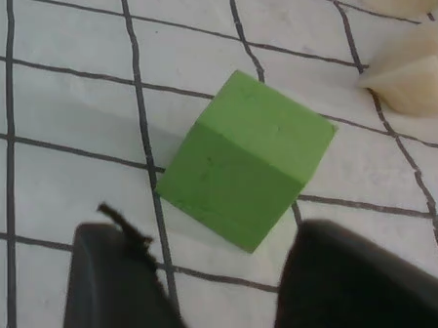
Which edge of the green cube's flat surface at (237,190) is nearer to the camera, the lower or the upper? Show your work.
Normal (right, down, forward): [-0.30, 0.50, -0.81]
Result: the upper edge
